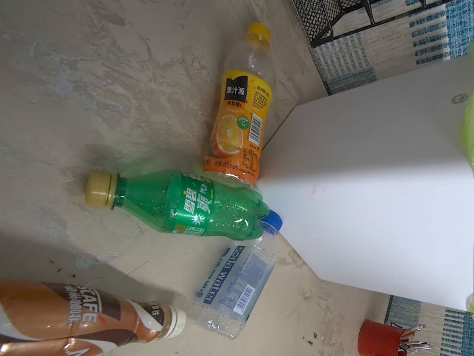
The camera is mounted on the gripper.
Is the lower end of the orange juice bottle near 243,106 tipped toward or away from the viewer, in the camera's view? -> Toward.
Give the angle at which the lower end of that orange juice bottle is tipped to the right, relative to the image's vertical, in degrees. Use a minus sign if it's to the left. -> -9
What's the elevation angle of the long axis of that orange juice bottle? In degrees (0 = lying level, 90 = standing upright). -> 4 degrees.
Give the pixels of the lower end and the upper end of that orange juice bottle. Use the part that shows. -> 231,179 and 257,21
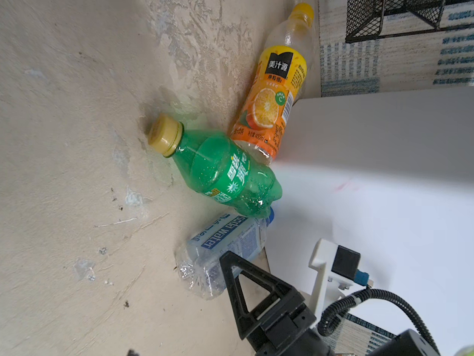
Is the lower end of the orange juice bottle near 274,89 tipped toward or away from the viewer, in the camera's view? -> Toward.
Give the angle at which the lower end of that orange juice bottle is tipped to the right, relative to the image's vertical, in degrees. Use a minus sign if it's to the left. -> -22
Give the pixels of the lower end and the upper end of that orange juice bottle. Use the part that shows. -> 247,156 and 308,4
